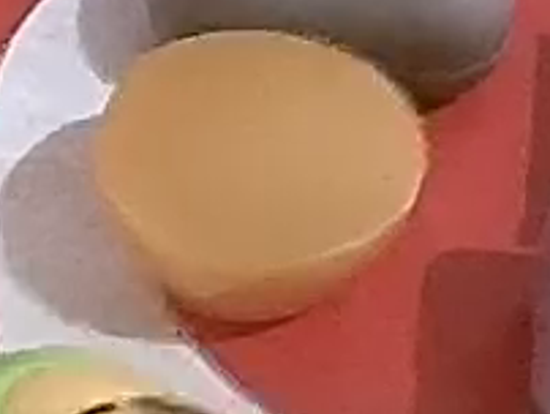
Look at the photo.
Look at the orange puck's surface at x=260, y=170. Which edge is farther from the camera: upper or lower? Upper
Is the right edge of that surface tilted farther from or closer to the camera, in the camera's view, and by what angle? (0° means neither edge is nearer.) Farther by 7 degrees
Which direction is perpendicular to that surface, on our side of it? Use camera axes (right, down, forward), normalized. (0.10, -0.61, -0.79)
